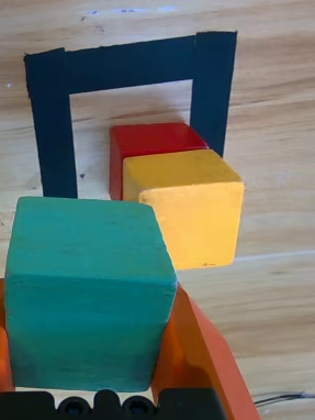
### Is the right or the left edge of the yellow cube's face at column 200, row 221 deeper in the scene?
Right

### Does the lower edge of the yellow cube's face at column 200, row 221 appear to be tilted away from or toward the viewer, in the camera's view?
Away

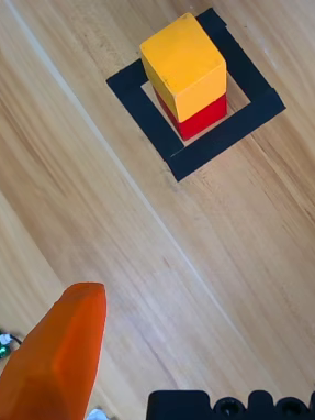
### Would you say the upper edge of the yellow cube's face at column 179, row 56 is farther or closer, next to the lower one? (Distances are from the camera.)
Farther

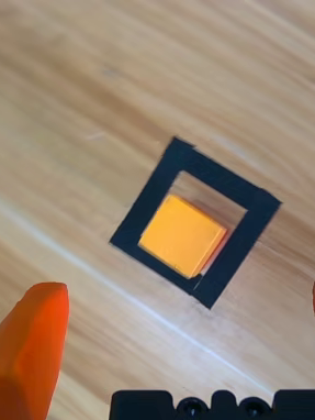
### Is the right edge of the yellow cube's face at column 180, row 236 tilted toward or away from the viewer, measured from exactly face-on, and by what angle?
10 deg toward

